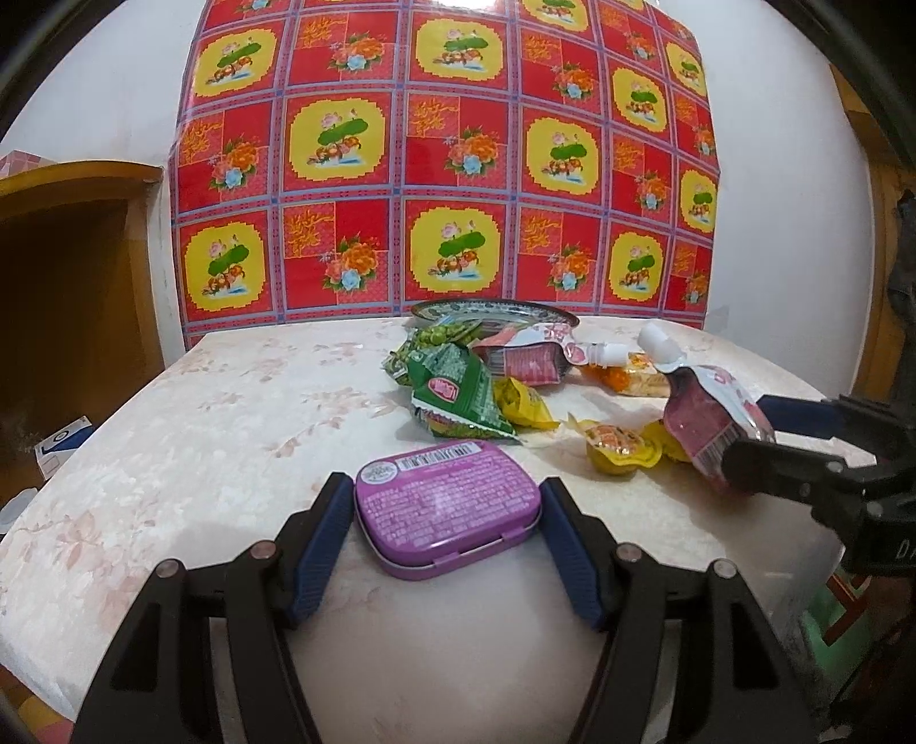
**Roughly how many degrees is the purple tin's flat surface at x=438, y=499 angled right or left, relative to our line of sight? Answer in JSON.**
{"direction": "right", "degrees": 1}

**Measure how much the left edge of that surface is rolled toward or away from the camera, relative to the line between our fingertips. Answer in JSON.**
{"direction": "none", "degrees": 0}

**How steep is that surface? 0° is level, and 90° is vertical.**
5 deg.

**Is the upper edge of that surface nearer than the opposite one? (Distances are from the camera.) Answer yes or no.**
No.

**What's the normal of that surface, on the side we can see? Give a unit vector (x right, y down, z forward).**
(0.04, -0.88, -0.47)

